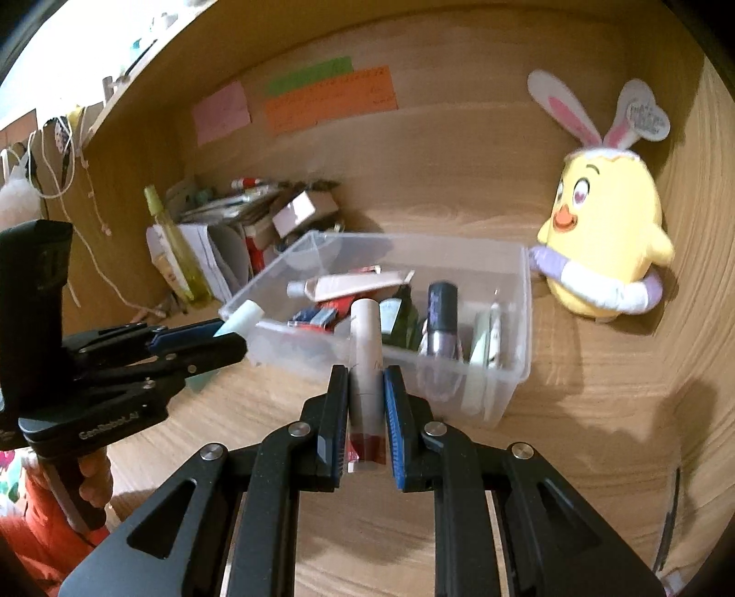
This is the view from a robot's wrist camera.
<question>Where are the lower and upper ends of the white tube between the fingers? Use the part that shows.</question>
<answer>(368,464) and (364,298)</answer>
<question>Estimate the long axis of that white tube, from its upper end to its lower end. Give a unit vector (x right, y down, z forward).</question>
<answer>x=0.02, y=0.78, z=-0.63</answer>
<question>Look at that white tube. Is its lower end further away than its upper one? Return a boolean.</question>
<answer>False</answer>
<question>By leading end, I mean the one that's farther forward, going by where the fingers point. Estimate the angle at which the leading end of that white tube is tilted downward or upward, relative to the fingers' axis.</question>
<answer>38 degrees up.</answer>
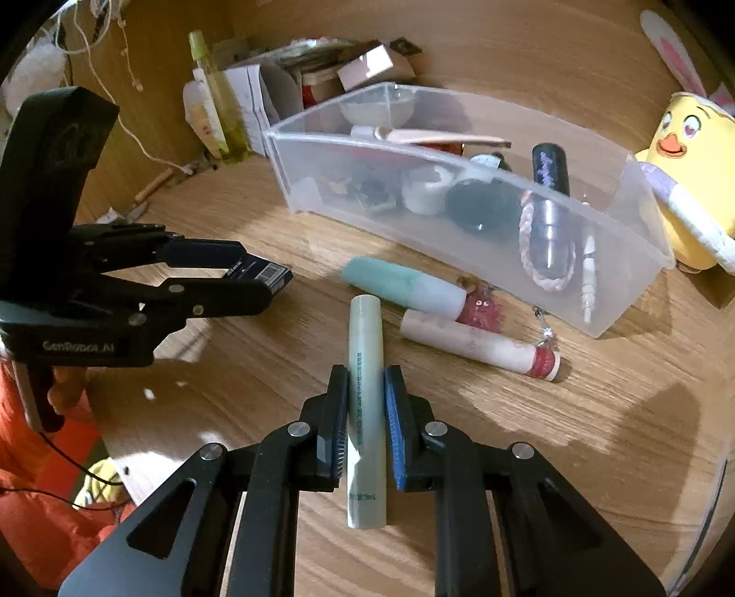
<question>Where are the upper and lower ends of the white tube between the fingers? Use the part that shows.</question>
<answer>(363,295) and (366,528)</answer>
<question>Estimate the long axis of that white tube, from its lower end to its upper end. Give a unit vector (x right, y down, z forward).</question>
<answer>x=-0.02, y=-0.86, z=0.52</answer>
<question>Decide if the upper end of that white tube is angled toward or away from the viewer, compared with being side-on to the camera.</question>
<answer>Away.</answer>
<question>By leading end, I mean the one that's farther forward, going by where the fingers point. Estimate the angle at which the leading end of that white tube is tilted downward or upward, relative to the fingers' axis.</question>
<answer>45 degrees up.</answer>
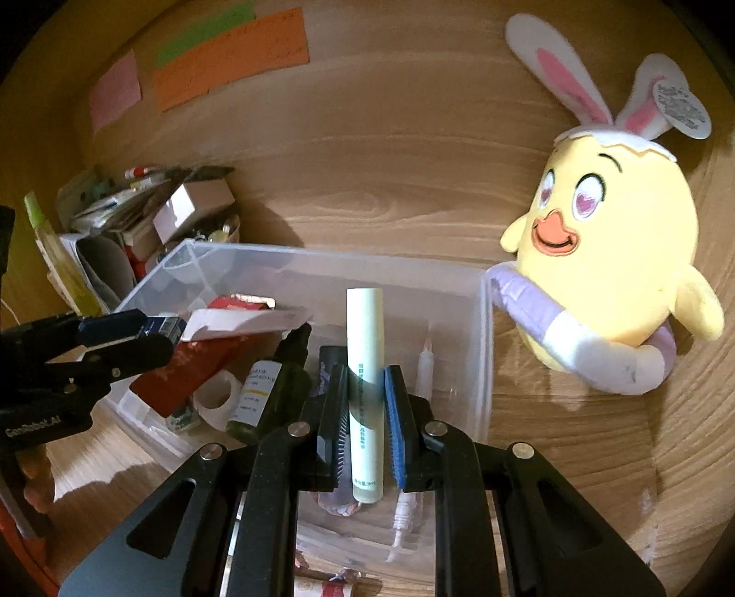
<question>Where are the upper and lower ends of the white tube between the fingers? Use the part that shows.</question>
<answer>(367,288) and (368,503)</answer>
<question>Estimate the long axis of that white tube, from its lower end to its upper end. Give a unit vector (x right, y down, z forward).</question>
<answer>x=-0.01, y=-0.99, z=0.15</answer>
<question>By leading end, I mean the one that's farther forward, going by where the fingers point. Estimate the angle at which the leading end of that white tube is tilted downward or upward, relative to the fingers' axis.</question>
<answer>68 degrees up.</answer>
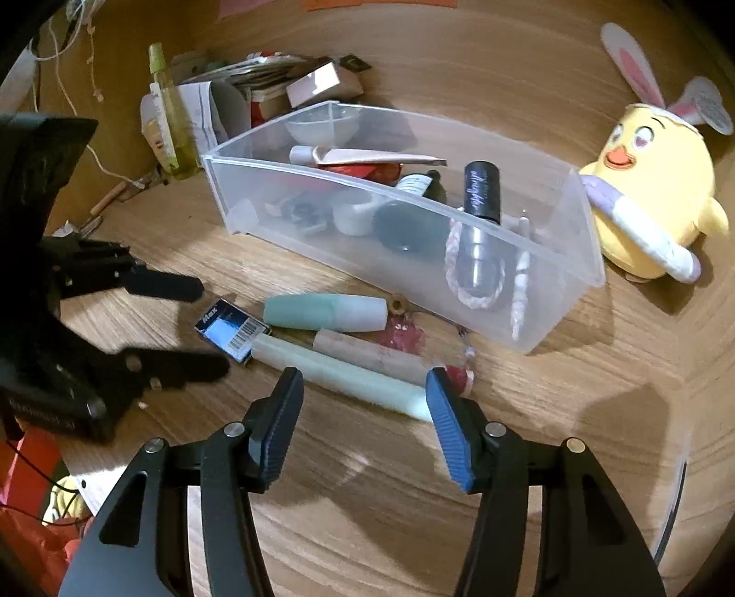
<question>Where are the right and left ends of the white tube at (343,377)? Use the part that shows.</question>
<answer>(435,407) and (252,342)</answer>
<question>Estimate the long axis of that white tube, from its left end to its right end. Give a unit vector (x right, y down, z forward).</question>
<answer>x=0.94, y=0.26, z=-0.23</answer>
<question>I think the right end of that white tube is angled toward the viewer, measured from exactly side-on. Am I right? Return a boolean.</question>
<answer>True</answer>
